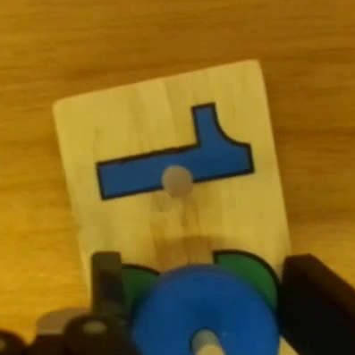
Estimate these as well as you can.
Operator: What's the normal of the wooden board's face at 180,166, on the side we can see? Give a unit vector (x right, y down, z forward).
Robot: [0.03, -0.03, -1.00]
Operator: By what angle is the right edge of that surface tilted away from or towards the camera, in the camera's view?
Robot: 2 degrees away
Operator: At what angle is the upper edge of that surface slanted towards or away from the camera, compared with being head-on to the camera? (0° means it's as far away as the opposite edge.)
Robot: 3 degrees away
